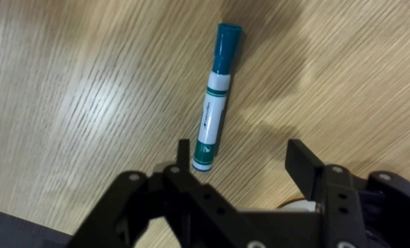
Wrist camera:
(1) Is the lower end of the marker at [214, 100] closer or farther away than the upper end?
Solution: Farther away.
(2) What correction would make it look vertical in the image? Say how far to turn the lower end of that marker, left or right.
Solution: Turn it right by 11°.
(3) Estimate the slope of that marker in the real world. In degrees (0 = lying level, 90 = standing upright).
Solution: 2°.
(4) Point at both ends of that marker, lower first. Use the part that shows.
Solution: [200, 171] and [229, 23]
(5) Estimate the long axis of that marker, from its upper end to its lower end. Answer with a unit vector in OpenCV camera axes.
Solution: (-0.16, 0.87, 0.47)
